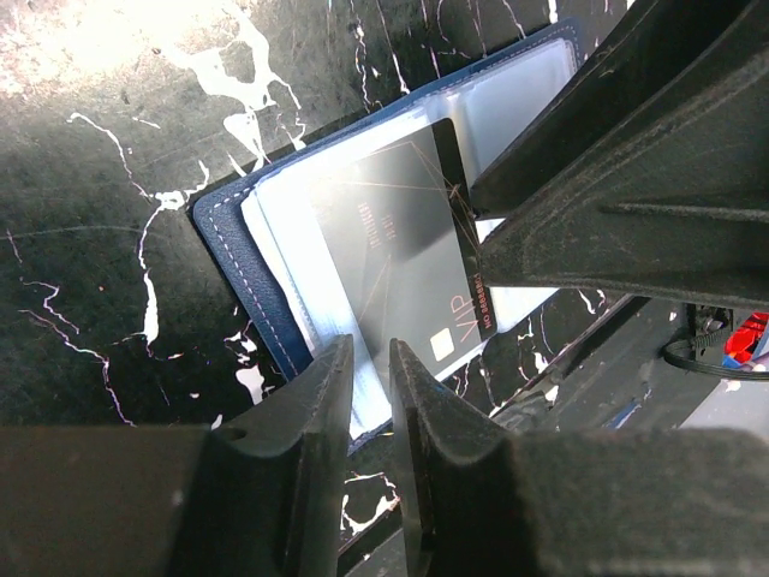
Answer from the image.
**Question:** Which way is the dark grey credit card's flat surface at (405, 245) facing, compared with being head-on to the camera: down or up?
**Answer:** down

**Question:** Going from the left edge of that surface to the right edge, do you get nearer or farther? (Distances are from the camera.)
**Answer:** farther

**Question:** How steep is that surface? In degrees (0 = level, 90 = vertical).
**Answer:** 2°

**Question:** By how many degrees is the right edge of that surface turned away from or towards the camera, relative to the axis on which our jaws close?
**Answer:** away from the camera by 31°

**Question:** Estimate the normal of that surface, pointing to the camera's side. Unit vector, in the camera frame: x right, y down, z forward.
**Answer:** (0.53, 0.26, -0.80)

